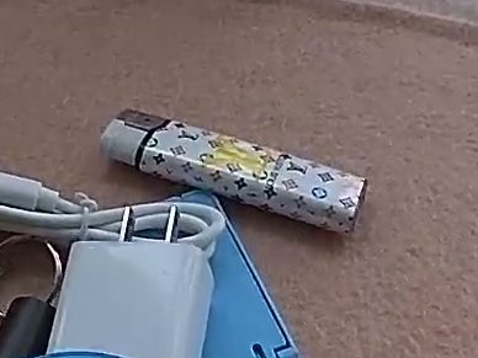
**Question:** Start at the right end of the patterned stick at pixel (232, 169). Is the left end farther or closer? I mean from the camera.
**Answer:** Farther

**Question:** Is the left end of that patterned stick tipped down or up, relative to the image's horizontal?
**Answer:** Up

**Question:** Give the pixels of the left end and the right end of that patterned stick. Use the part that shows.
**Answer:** (103, 130) and (360, 211)

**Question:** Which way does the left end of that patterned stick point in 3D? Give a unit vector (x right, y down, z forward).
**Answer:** (-0.94, -0.29, 0.19)

